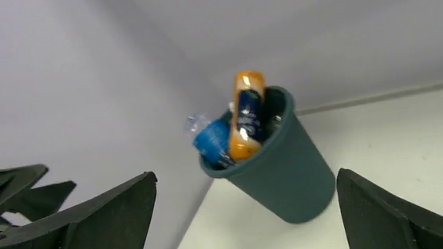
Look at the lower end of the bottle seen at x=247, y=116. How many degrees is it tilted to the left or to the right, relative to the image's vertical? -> 5° left
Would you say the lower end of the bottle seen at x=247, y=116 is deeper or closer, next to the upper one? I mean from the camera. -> closer
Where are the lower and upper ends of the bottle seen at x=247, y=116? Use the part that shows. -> x=243, y=162 and x=251, y=70
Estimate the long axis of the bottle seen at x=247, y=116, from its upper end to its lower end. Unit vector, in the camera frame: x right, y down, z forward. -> (-0.11, 0.93, -0.34)
